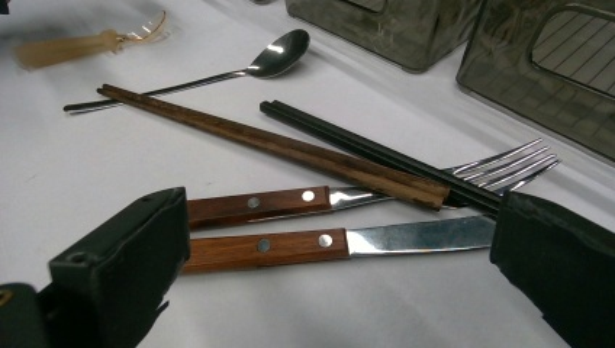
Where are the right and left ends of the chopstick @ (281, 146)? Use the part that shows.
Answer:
(446, 198) and (98, 88)
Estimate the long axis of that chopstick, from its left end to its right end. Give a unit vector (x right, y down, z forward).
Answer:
(0.87, 0.30, -0.38)
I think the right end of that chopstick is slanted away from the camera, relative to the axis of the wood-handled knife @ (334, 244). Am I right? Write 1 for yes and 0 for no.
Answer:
0
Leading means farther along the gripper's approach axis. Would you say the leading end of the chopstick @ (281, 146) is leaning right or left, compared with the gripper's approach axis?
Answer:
left
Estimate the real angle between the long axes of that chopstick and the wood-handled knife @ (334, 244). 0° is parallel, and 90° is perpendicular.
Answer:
34 degrees
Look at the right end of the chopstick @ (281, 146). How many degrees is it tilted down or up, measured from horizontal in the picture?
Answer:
18 degrees down
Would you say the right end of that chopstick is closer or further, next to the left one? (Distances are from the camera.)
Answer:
closer
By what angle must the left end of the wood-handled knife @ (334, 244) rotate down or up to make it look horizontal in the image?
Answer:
turn it 5 degrees up
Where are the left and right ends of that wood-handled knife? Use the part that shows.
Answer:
(183, 257) and (495, 230)
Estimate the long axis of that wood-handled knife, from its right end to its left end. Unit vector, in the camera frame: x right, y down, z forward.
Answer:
(-1.00, 0.07, -0.05)
